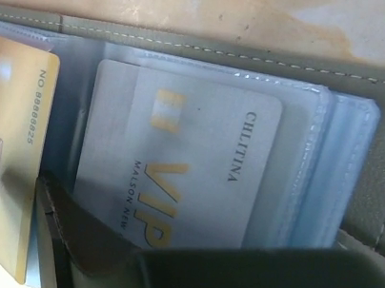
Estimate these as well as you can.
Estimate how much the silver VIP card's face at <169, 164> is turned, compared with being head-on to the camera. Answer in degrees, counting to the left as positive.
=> 20
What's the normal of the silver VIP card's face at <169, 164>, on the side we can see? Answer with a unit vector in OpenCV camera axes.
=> x=-0.29, y=0.04, z=-0.96
